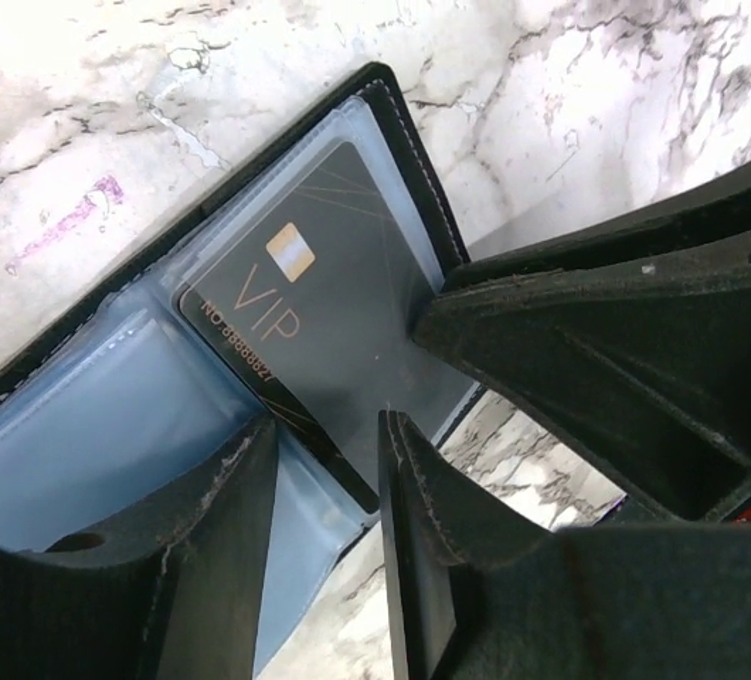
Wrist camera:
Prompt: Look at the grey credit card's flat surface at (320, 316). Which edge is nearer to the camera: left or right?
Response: left

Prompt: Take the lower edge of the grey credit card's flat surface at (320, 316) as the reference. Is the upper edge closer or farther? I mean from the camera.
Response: closer

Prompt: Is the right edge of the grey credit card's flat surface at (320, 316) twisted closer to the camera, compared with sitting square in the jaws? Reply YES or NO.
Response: NO

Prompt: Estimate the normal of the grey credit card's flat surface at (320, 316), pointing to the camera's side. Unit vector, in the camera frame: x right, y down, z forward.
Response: (0.62, 0.18, -0.76)

